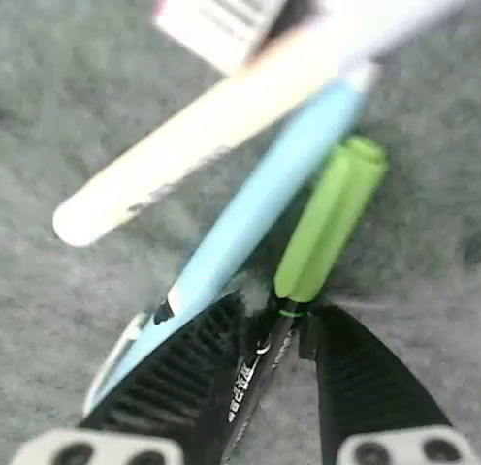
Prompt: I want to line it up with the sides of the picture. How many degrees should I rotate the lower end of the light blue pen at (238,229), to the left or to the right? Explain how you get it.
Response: Ends: lower (91,413); upper (373,60)
Result: turn it right by 39°

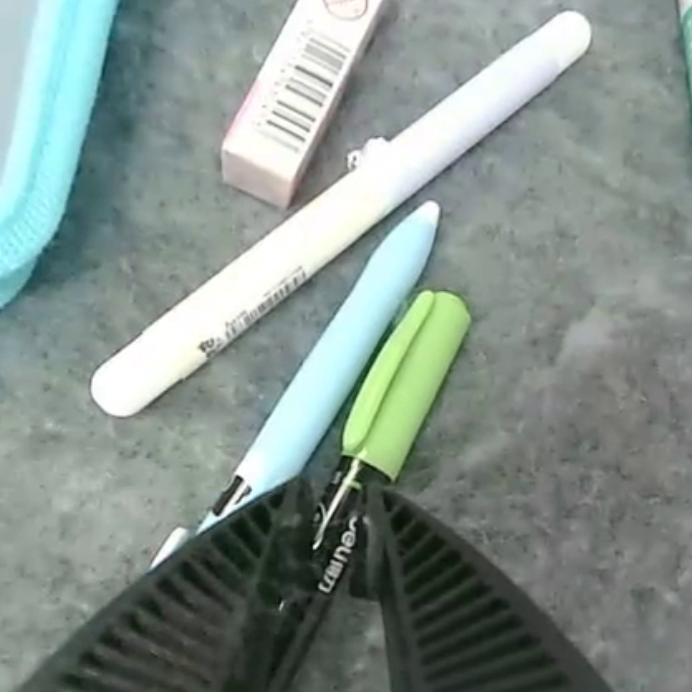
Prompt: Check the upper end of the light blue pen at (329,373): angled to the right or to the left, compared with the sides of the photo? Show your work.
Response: Ends: upper (438,205); lower (219,542)
Result: right

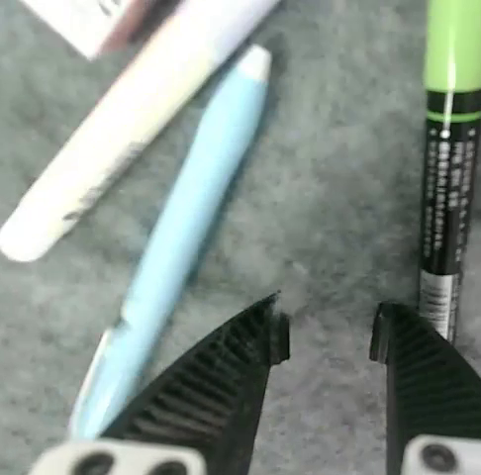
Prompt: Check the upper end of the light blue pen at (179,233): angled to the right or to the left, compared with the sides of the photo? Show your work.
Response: Ends: upper (261,47); lower (86,441)
Result: right

